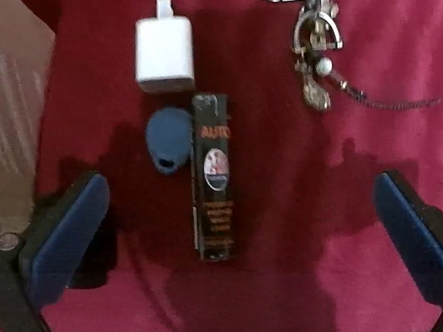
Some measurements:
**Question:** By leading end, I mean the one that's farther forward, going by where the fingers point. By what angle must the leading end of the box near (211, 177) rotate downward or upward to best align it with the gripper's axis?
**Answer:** Turn it 60 degrees down

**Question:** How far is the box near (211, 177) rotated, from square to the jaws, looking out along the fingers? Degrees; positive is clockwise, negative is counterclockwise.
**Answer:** -2

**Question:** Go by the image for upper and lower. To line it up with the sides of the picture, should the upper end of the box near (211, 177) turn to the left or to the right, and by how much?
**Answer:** Turn it 1 degree right

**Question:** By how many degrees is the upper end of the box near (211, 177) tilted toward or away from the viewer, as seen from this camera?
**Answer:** 2 degrees toward

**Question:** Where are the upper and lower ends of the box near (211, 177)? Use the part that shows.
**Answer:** (210, 94) and (214, 260)

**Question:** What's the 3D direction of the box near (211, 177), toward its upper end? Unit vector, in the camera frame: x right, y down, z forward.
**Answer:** (-0.01, -1.00, 0.00)

